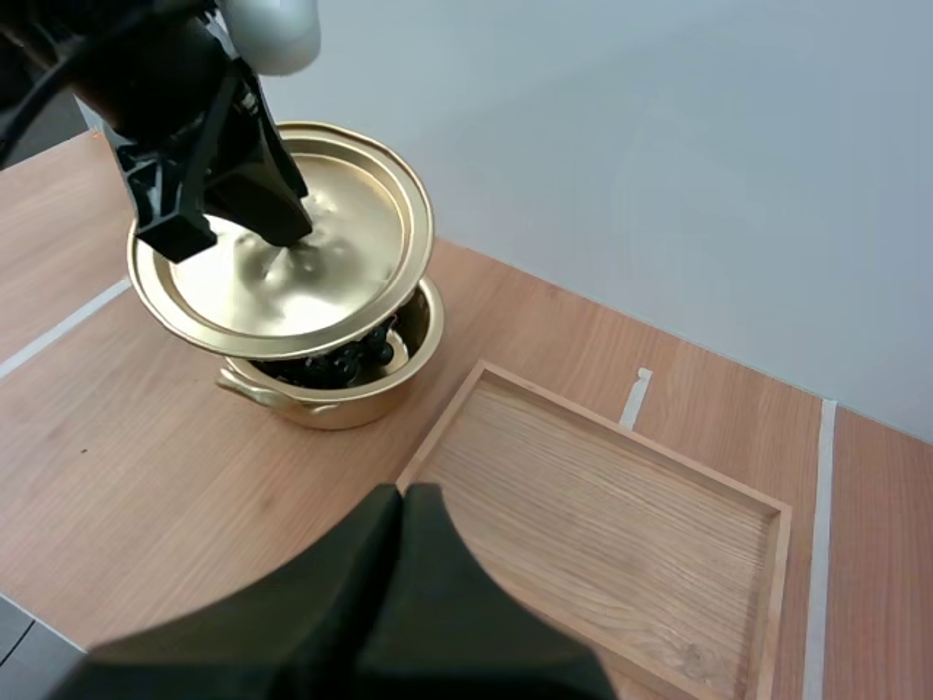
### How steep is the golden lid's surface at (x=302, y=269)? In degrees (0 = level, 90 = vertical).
12 degrees

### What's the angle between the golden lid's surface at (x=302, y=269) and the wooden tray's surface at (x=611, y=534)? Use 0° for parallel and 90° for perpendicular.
12 degrees

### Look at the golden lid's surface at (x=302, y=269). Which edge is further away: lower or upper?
upper

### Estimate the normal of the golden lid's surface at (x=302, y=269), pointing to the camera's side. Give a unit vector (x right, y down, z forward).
[0.13, -0.47, -0.87]

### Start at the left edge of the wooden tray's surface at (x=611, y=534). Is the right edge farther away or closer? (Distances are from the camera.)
farther away

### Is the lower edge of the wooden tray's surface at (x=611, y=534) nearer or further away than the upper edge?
nearer

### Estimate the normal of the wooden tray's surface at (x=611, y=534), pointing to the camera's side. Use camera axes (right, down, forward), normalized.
[0.11, -0.64, -0.76]

